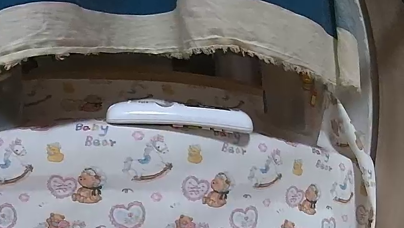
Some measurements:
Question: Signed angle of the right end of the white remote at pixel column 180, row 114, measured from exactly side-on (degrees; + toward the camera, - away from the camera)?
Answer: -5

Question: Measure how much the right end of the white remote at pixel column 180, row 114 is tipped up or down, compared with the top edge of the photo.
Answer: down by 6 degrees

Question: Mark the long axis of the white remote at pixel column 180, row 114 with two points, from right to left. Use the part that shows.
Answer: column 253, row 126 and column 105, row 111

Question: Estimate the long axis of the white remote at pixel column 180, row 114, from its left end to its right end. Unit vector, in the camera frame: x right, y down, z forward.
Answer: x=0.98, y=0.08, z=0.16

